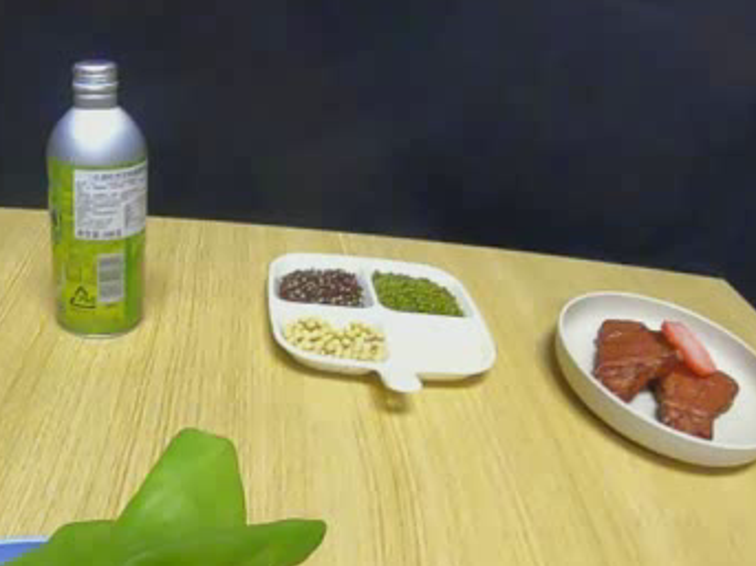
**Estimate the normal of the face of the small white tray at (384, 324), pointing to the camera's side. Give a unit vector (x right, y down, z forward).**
[0.16, -0.87, -0.47]

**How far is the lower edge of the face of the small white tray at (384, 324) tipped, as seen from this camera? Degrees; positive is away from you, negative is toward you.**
-58

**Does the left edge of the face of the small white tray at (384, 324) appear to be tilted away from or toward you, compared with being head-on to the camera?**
toward

